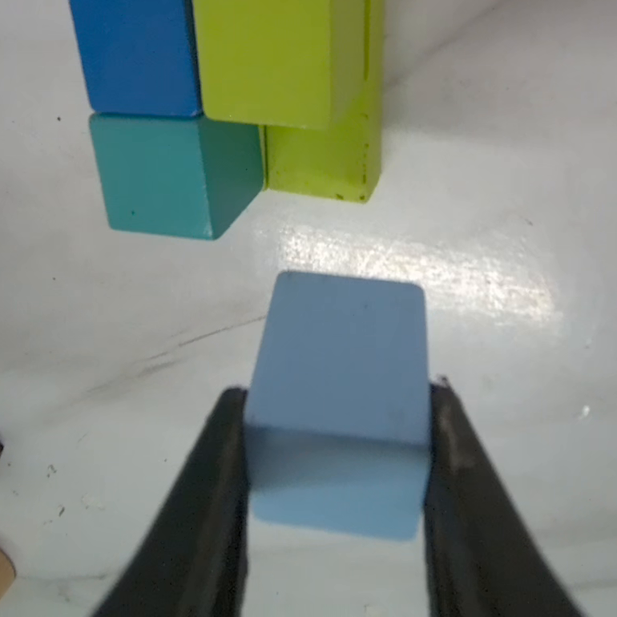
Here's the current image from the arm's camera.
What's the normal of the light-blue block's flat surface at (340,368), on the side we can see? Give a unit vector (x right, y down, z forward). [-0.01, -0.64, -0.77]
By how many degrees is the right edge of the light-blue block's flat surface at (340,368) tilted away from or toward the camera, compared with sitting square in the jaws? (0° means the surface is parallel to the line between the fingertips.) away from the camera by 1°
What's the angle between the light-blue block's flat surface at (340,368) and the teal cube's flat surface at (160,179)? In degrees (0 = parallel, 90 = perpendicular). 79°
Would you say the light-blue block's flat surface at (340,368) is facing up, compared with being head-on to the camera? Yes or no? yes
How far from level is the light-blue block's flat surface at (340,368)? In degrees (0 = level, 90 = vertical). 79°
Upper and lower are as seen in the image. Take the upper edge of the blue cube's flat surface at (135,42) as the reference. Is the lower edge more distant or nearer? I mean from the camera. more distant
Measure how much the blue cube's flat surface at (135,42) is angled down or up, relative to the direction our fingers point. up by 8°
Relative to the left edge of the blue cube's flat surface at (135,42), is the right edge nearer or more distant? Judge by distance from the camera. nearer
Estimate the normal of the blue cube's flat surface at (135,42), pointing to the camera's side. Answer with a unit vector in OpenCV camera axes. [-0.33, 0.58, -0.74]
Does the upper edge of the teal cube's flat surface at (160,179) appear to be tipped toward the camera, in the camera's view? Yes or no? yes
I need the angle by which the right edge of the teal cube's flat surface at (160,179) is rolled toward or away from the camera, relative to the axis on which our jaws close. toward the camera by 17°
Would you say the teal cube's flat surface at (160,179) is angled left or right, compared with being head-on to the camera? left
